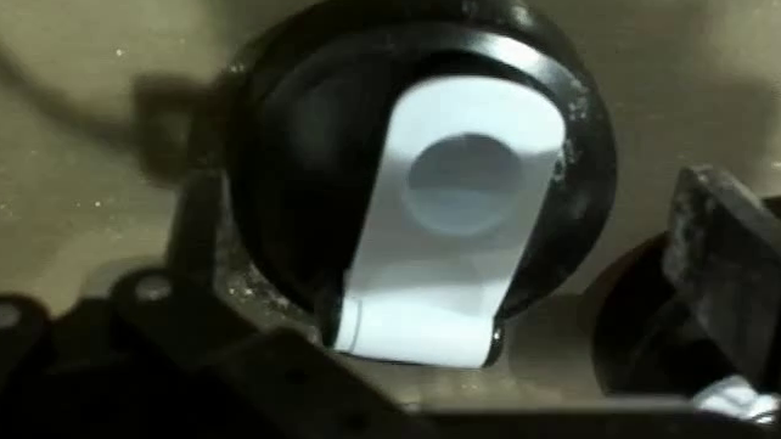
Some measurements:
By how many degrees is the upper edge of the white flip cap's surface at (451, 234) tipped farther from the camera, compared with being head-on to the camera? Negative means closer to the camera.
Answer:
-38
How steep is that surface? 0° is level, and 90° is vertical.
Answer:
3°
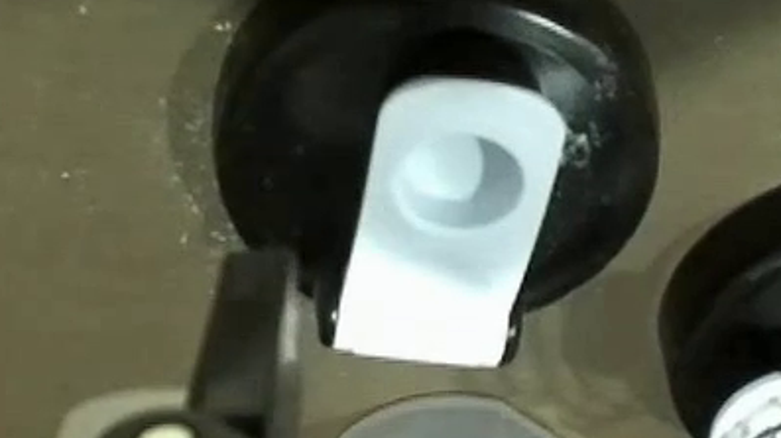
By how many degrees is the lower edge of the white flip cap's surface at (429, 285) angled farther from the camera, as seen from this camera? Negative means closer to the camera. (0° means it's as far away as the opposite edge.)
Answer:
44
